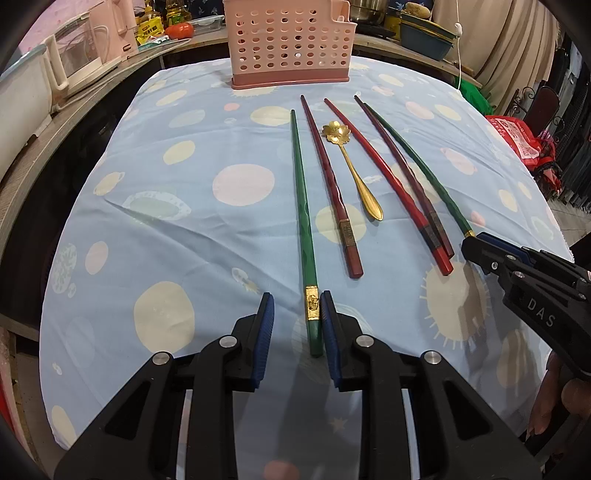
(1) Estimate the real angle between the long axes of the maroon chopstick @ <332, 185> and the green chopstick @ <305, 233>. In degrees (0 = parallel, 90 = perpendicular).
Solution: 4 degrees
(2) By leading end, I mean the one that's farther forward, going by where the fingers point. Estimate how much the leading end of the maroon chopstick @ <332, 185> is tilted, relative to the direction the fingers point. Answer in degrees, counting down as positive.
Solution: -45
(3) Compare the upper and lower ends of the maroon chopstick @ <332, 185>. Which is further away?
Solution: Upper
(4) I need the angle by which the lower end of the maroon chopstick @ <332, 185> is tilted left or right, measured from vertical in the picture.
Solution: Right by 17 degrees
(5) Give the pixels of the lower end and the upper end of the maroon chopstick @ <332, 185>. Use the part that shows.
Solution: <357, 278> and <301, 95>
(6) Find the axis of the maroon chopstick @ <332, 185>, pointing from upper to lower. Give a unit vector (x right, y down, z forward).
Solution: [0.12, 0.86, -0.49]
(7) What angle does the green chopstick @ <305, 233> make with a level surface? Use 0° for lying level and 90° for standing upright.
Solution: 1 degree
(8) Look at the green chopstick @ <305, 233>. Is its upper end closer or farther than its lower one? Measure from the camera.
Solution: Farther
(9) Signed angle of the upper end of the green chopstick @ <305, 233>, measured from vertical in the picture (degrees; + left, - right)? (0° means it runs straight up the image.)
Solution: 6
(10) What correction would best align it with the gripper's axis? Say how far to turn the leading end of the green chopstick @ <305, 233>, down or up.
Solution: Turn it down by 45 degrees
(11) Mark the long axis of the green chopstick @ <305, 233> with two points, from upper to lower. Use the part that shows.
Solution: <292, 109> and <316, 357>
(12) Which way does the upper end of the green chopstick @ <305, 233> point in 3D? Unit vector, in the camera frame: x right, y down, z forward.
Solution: [-0.06, -0.86, 0.50]
